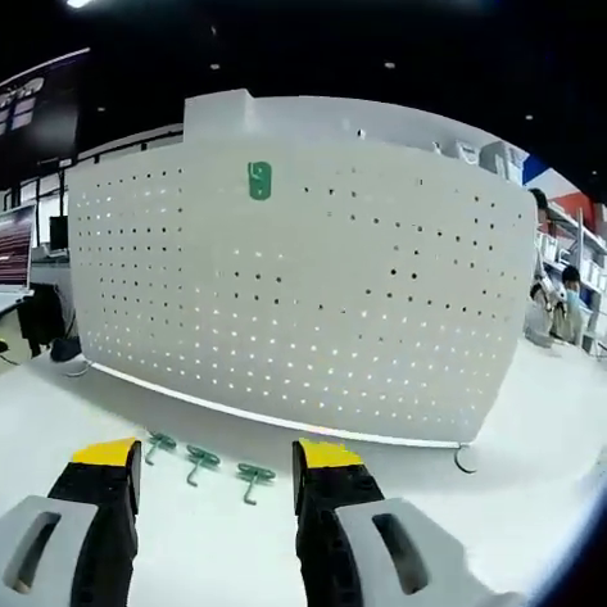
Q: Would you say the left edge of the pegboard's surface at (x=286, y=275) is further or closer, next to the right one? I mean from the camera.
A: Further.
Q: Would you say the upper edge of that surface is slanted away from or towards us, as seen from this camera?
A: Towards us.
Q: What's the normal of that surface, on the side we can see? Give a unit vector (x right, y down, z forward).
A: [-0.11, 0.26, -0.96]
